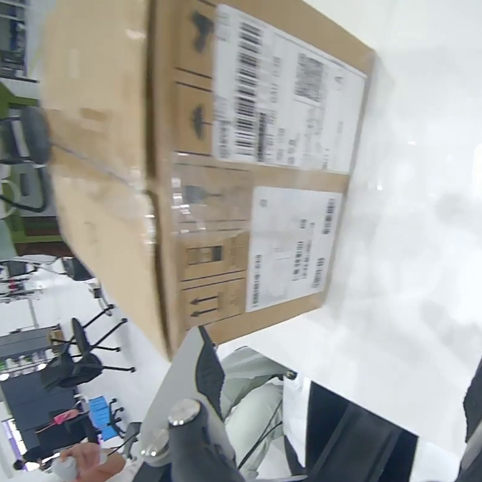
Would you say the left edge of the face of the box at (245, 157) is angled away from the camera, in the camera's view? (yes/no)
No.
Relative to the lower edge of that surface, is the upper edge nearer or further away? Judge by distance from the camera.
Nearer.
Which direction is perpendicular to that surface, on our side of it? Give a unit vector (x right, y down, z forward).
x=0.54, y=0.31, z=-0.79
